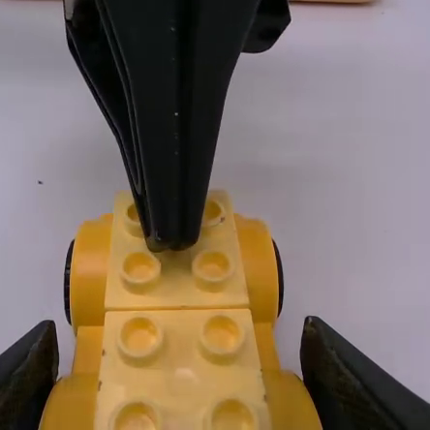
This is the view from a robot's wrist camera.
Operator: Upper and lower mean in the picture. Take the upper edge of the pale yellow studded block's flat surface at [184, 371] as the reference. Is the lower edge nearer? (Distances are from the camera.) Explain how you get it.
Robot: Normal (right, down, forward): x=0.07, y=-0.66, z=-0.74
Result: Yes
